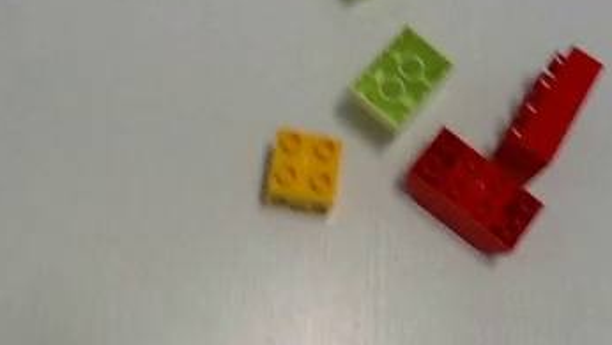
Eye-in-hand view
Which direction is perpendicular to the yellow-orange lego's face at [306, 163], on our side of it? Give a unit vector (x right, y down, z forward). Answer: (0.14, -0.41, -0.90)
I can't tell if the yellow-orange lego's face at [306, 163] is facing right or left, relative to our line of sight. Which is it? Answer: Right
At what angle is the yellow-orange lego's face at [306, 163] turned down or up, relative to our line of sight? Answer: 25 degrees up
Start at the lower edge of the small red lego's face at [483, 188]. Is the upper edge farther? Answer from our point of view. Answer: Yes
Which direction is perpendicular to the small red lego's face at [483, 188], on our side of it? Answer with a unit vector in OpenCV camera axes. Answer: (0.14, -0.41, -0.90)
